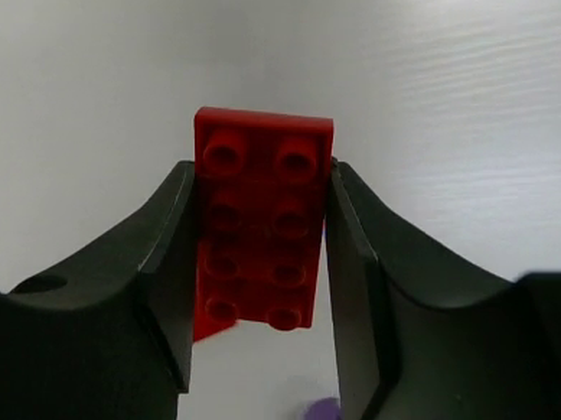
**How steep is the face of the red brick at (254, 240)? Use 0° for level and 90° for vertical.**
8°.

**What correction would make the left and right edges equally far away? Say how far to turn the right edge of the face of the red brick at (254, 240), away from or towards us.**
Turn it 5° away from us.

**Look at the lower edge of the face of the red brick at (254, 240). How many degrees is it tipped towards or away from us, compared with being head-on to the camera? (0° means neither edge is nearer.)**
37° away from us.

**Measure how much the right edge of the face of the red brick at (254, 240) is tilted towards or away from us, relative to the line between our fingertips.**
3° towards us.

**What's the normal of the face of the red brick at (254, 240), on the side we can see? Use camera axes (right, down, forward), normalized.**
(-0.03, 0.56, -0.83)

